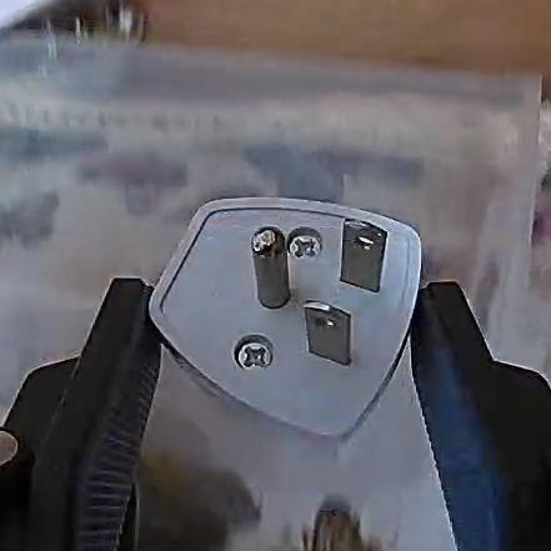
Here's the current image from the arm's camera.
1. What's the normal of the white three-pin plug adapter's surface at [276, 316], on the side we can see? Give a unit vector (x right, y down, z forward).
[-0.03, -0.48, -0.88]
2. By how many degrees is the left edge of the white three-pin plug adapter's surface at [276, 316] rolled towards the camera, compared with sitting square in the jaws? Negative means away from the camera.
-2
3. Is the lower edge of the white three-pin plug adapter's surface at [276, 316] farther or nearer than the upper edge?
Nearer
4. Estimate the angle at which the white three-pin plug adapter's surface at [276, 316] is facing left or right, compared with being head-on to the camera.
Left by 2°
